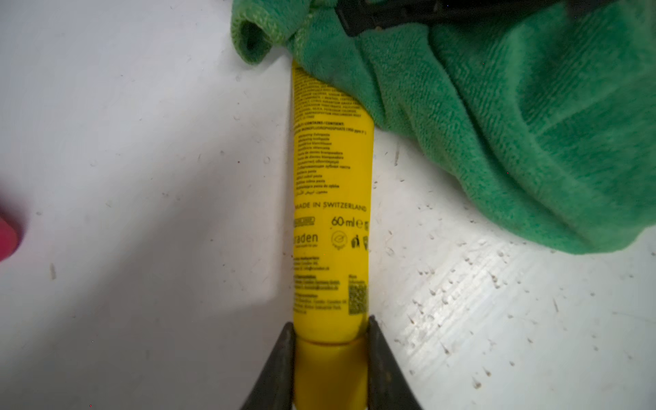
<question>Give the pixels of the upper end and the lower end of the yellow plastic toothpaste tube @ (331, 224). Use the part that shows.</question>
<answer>(329, 62) and (334, 409)</answer>
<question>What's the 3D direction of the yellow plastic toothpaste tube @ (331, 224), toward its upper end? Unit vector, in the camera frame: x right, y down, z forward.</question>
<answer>(-0.01, -0.98, 0.18)</answer>
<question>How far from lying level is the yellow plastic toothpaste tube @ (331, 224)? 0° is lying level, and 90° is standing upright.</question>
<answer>4 degrees</answer>
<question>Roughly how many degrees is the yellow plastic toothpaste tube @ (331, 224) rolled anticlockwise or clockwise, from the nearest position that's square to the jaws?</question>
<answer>anticlockwise by 1 degree</answer>
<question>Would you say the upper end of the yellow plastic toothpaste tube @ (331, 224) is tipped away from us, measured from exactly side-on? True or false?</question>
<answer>true</answer>
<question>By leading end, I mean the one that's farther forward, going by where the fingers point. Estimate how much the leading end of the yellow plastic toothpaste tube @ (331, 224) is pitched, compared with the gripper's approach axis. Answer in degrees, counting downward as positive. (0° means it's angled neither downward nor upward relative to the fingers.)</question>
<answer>-52</answer>
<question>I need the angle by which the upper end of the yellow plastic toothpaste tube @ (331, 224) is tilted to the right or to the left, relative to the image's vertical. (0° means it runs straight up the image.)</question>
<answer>to the left by 1 degree</answer>
